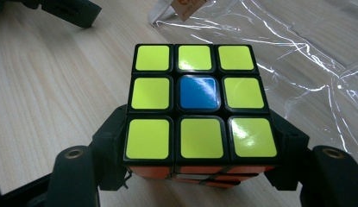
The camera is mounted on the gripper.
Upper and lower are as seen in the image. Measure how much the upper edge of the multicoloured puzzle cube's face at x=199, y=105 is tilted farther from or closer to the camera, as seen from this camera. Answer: Farther by 27 deg
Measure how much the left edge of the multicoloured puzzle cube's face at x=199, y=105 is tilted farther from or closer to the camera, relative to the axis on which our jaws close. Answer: Farther by 1 deg
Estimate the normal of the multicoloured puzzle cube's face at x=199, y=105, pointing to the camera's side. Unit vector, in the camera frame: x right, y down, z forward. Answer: [0.02, -0.46, -0.89]
